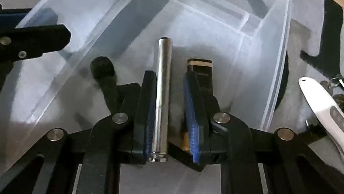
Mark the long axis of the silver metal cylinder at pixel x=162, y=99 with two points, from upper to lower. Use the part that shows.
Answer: x=164, y=36 and x=161, y=161
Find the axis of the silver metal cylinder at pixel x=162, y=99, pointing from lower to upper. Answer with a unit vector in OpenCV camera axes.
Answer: [0.01, -0.97, 0.25]
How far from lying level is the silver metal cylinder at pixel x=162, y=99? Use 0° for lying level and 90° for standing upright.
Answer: 0°
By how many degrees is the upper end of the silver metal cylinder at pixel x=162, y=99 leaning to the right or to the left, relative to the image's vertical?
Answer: right by 2°
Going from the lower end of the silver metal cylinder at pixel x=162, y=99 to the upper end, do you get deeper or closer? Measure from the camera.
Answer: deeper
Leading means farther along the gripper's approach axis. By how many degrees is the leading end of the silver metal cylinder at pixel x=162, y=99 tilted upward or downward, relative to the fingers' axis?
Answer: up by 42°
